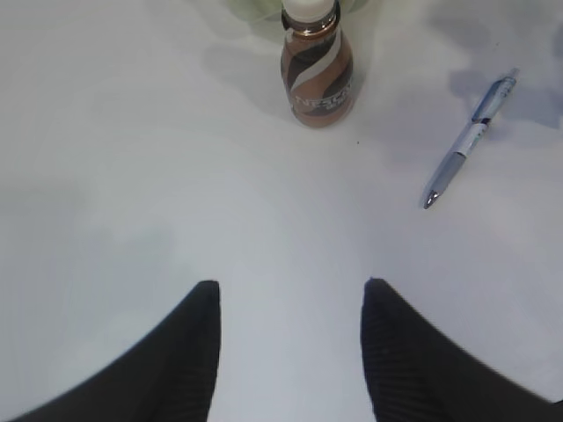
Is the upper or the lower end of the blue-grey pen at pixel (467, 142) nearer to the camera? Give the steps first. Ends: upper (514, 67); lower (425, 208)
Axis, lower to upper (right, down, forward): x=0.55, y=-0.83, z=0.08
Result: the lower end
